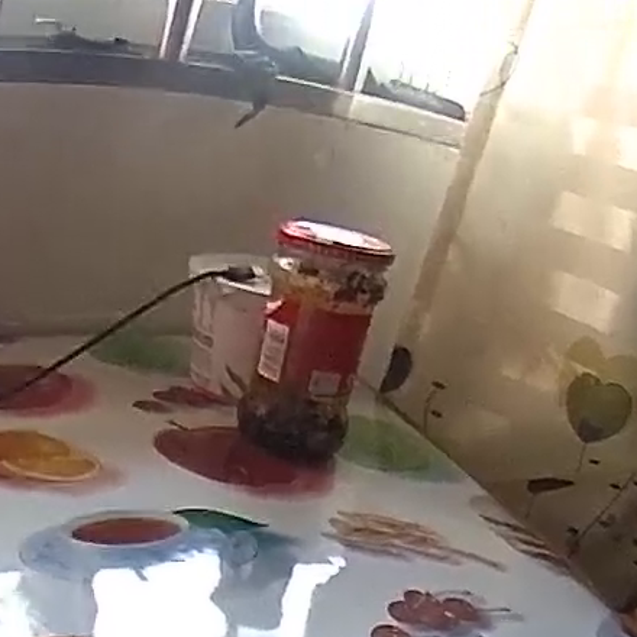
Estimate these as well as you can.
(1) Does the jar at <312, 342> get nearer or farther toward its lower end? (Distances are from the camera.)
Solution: farther
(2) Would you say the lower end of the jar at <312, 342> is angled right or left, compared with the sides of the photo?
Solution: left
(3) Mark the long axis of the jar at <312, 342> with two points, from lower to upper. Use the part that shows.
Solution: <287, 458> and <338, 227>
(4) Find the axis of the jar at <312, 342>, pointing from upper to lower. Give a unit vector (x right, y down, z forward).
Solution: x=-0.21, y=0.95, z=0.22
